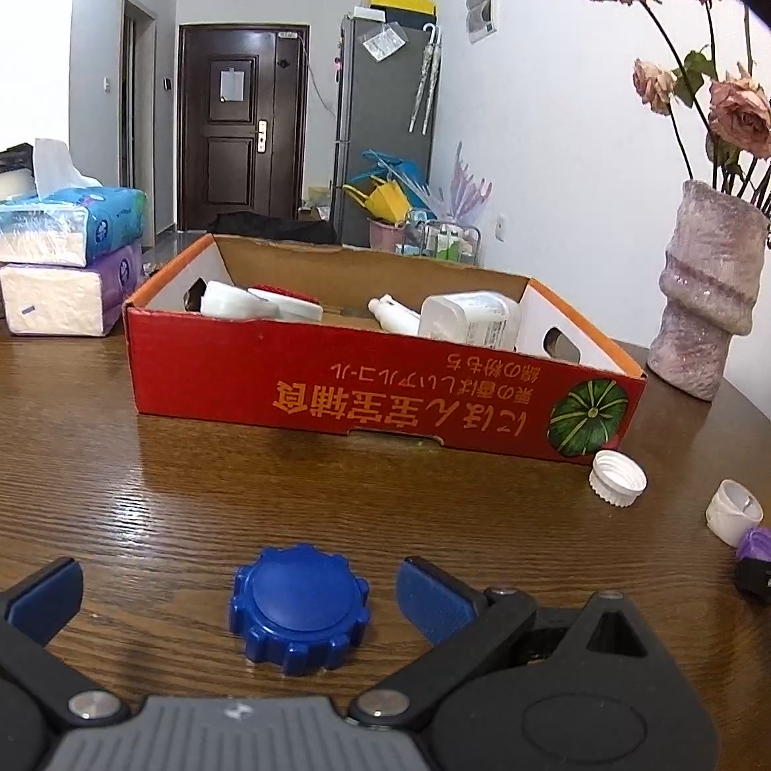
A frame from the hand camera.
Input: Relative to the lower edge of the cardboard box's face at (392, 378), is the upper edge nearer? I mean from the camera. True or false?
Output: True
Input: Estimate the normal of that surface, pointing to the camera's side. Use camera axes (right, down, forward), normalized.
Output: [0.09, 0.51, -0.85]
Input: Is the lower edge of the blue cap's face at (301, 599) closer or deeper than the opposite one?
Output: Closer
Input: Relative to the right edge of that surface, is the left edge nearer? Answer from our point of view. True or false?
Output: True
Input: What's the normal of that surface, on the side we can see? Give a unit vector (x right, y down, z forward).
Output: [0.20, -0.87, -0.45]
